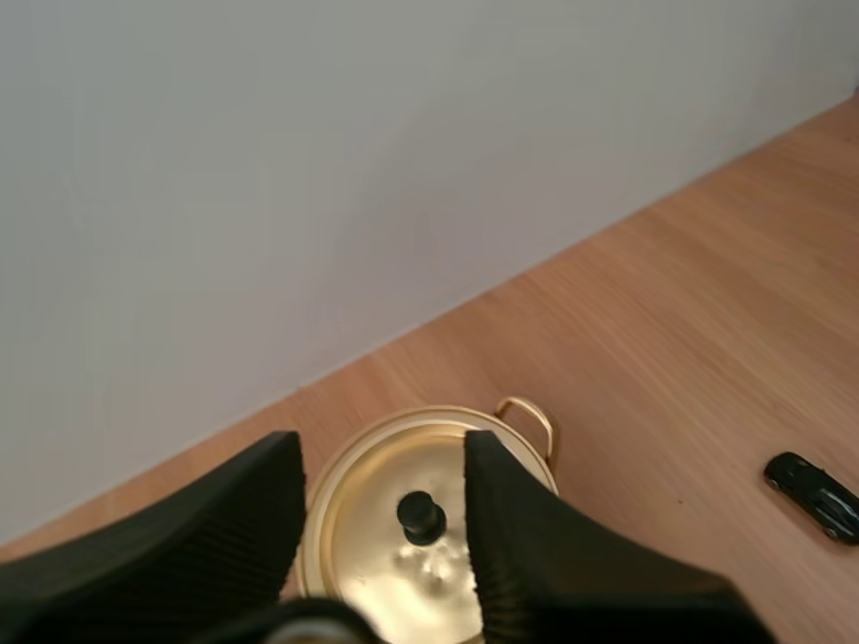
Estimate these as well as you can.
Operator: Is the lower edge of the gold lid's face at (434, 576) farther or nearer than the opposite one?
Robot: Nearer
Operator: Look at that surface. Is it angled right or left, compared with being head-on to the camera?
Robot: Left
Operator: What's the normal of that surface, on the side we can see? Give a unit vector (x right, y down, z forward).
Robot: (-0.26, -0.63, -0.73)
